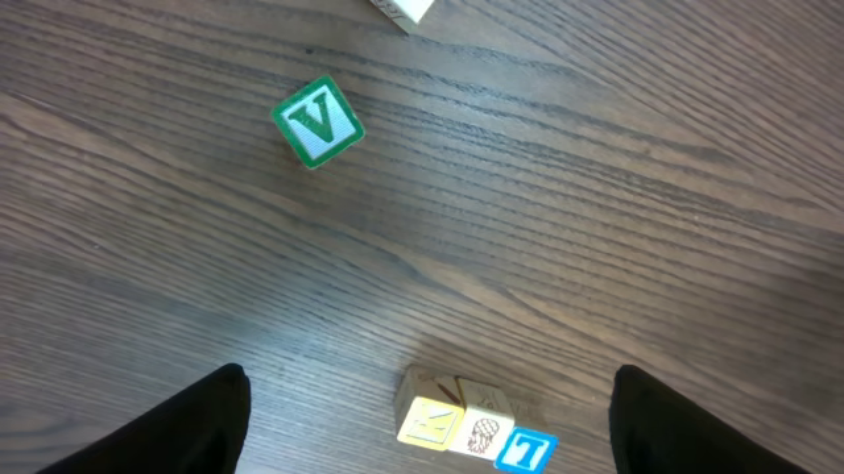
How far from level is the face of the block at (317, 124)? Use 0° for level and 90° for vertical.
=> 1 degree.
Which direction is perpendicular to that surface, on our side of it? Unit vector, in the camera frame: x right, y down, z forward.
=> x=0.12, y=0.30, z=-0.95
